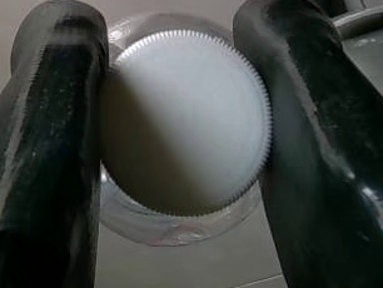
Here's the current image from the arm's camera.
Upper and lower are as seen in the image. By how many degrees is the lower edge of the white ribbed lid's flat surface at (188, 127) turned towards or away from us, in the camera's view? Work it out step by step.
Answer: Normal (right, down, forward): [-0.07, 0.06, -1.00]
Result: 2° away
